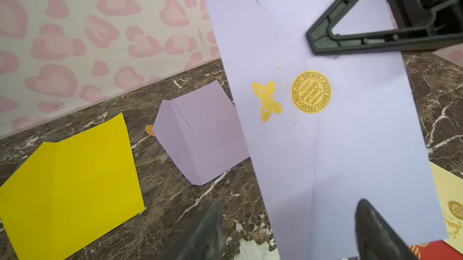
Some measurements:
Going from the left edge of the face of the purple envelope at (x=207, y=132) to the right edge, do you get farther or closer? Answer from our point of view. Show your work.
Normal (right, down, forward): (-0.19, -0.61, -0.77)
Result: closer

